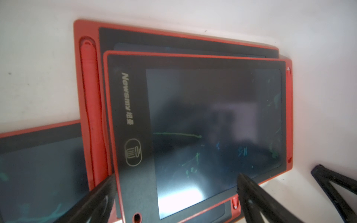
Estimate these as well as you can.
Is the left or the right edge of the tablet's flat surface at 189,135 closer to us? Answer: the left edge
